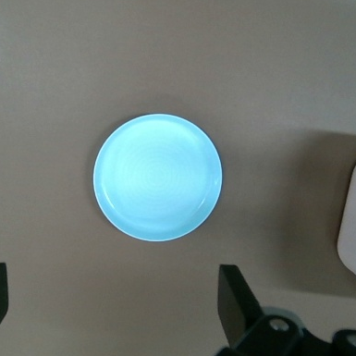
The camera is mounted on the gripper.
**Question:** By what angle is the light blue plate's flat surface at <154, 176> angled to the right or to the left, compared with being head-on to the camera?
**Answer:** right by 7°

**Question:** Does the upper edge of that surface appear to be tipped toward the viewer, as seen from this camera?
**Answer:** yes

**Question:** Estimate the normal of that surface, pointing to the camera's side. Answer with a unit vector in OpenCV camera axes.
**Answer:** [0.18, 0.19, -0.97]

